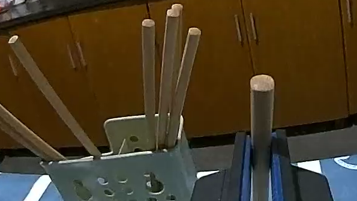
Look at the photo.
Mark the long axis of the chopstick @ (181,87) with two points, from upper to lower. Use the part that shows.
(195,27) and (169,148)

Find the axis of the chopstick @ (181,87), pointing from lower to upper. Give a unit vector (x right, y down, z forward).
(0.14, -0.65, -0.75)

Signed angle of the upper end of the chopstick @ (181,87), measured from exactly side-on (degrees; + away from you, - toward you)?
-48

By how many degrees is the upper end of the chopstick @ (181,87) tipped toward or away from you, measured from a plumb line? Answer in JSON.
{"direction": "toward", "degrees": 28}

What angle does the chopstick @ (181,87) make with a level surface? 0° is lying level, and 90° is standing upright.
57 degrees

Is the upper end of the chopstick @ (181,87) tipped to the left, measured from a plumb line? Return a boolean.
false

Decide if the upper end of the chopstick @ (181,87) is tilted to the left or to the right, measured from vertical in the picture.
right

